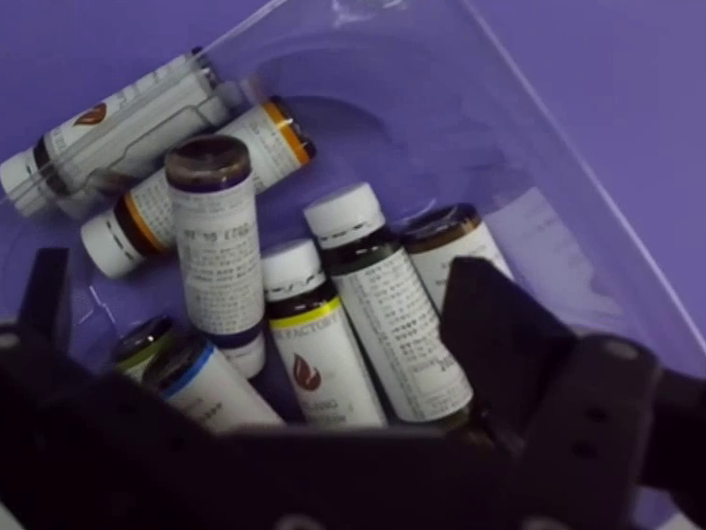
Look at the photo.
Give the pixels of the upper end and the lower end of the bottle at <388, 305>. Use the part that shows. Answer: <335, 191> and <446, 430>
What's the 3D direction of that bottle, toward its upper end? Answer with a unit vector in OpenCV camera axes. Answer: [-0.39, -0.90, -0.20]
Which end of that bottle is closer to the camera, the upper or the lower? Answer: upper
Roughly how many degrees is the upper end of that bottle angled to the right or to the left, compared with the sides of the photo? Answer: left by 25°
